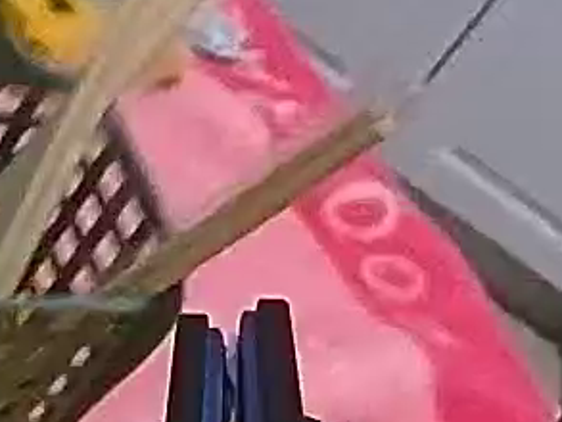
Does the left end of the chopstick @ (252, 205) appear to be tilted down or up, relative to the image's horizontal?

Down.

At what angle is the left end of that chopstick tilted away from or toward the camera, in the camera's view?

Away by 33 degrees.

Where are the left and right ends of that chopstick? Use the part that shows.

(115, 298) and (388, 111)

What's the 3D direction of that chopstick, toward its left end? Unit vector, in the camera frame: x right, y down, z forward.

[-0.71, 0.48, 0.52]

